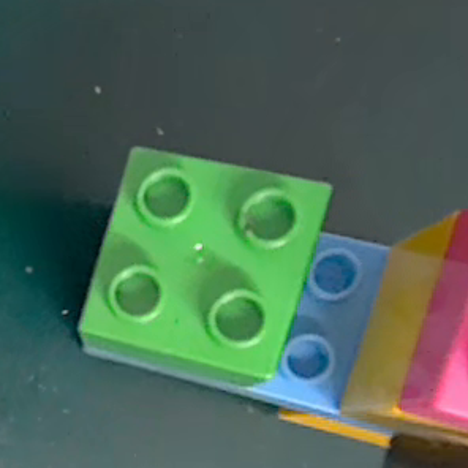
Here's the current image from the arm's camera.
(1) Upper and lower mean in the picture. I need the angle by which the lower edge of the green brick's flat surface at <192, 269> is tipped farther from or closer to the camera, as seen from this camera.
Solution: Closer to the camera by 4°.
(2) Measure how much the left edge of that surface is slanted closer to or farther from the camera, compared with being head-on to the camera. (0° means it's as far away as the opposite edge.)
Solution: Closer to the camera by 4°.
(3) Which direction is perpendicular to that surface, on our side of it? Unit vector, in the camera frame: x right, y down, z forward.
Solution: x=0.09, y=-0.10, z=-0.99
